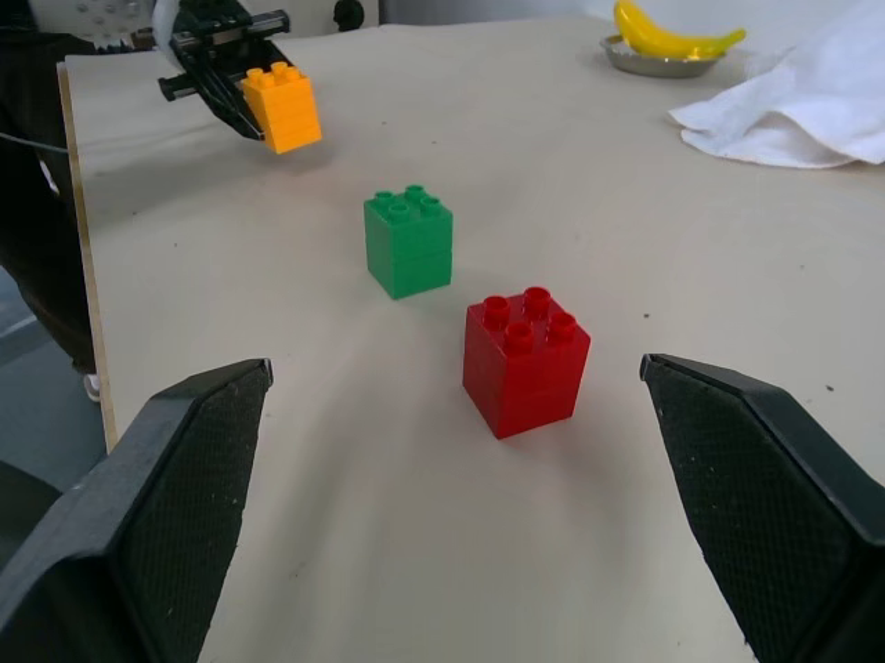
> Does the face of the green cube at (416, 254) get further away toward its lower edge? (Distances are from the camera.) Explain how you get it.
Normal (right, down, forward): (0.50, 0.53, -0.68)
Result: Yes.
